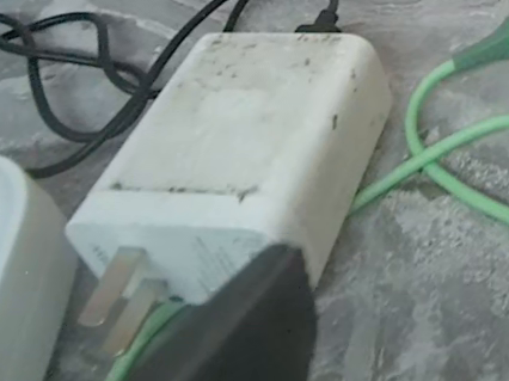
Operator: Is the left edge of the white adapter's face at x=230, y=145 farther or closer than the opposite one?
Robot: Farther
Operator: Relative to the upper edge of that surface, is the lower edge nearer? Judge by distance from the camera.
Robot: Yes
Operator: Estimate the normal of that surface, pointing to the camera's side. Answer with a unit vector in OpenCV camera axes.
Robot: (-0.36, -0.60, -0.71)
